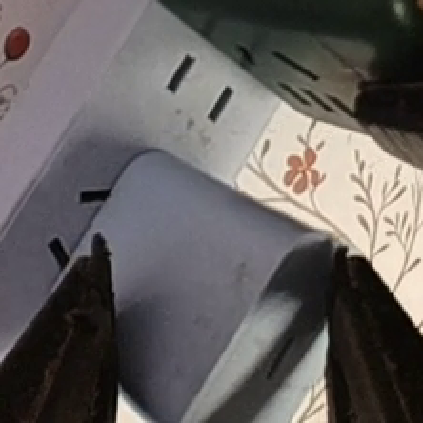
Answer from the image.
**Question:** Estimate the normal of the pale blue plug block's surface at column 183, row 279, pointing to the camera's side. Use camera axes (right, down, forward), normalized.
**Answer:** (-0.57, -0.34, -0.75)

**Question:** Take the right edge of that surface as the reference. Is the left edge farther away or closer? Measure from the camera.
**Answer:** Farther away.

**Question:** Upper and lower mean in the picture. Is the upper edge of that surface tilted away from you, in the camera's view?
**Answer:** Yep.

